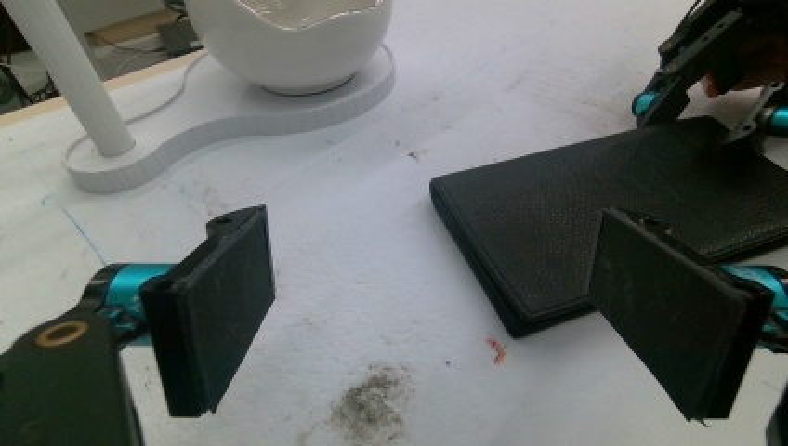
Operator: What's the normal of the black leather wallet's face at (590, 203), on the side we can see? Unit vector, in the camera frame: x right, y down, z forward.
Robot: [-0.02, -0.70, -0.72]
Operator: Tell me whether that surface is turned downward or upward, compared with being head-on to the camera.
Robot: up
